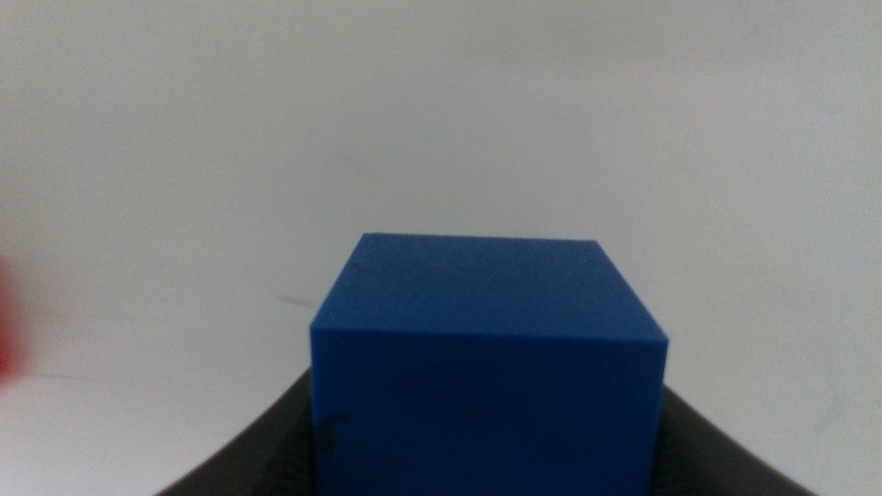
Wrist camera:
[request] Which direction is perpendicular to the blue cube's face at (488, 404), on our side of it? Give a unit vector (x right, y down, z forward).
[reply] x=-0.01, y=0.21, z=-0.98
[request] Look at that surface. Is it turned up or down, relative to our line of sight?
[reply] down
